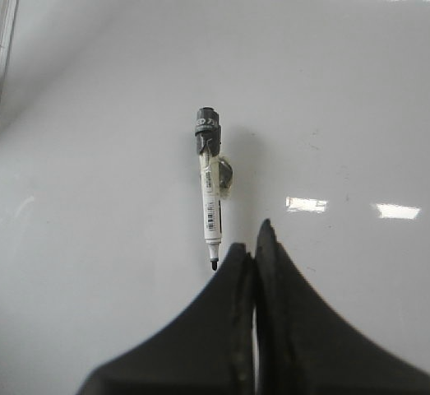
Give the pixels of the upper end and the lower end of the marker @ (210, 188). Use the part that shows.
(206, 107) and (214, 270)
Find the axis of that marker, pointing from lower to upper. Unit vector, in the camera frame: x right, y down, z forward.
[-0.05, -1.00, 0.00]
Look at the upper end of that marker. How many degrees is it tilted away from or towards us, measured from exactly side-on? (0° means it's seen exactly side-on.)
Away from us by 1°.
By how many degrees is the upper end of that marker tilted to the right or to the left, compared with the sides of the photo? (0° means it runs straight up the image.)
To the left by 3°.
